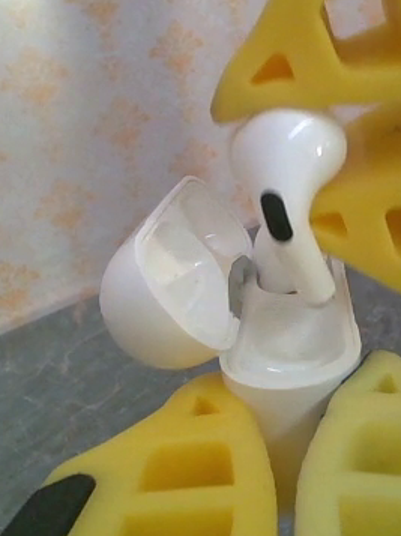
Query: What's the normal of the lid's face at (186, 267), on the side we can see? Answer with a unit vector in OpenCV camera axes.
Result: [0.68, -0.59, -0.44]
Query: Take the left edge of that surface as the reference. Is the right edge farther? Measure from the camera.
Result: yes
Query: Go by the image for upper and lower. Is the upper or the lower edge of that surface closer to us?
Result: the lower edge
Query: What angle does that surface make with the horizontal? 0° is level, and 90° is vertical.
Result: 50 deg
